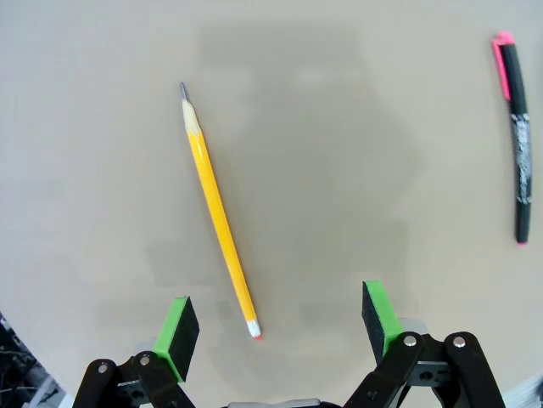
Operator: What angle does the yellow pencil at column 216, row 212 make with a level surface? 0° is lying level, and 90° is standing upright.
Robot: 1 degree.
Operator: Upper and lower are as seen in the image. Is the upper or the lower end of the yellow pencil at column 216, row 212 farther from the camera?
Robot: Lower.
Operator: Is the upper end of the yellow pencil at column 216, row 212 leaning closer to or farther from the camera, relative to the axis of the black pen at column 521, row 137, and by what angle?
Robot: 2 degrees closer.
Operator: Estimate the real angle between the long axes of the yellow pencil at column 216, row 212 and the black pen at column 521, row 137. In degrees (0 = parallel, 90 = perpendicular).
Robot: 6 degrees.
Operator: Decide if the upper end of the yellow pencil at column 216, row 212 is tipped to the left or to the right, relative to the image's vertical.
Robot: Left.
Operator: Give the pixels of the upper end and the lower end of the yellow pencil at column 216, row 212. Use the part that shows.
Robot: column 181, row 82 and column 258, row 339
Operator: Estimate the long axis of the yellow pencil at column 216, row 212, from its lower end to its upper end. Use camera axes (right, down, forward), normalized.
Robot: [-0.22, -0.92, -0.32]
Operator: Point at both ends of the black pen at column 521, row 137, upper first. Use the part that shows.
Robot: column 500, row 32 and column 522, row 244
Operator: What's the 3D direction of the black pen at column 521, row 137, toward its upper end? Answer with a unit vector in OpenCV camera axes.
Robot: [-0.32, -0.90, -0.30]
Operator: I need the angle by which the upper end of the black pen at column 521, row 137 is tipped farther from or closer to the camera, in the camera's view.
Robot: 16 degrees closer.
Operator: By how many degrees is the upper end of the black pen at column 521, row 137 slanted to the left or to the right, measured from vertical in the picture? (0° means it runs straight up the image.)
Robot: 6 degrees left.
